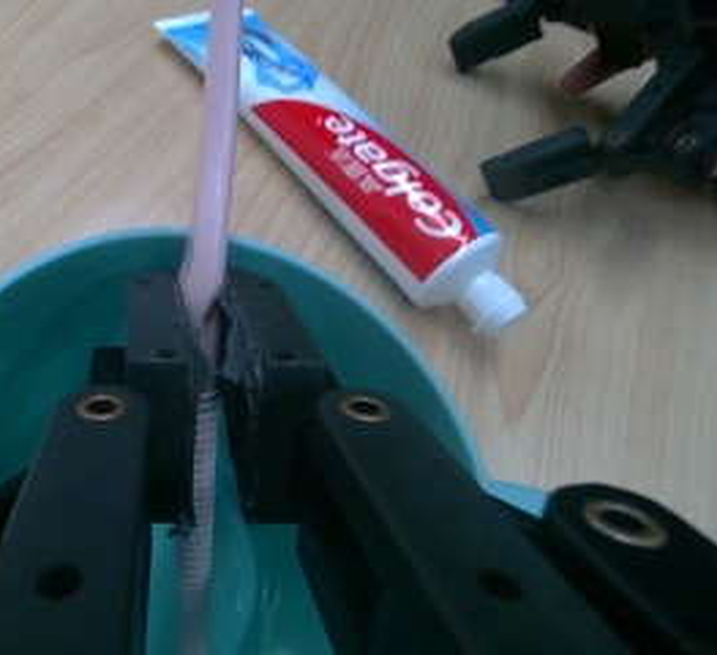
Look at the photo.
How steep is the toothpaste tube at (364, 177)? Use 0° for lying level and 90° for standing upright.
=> 3 degrees.
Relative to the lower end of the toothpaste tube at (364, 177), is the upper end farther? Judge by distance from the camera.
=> Yep.
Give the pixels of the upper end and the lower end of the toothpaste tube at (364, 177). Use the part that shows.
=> (227, 34) and (506, 325)
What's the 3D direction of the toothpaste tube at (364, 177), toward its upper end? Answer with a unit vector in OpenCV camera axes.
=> x=-0.59, y=-0.76, z=0.27
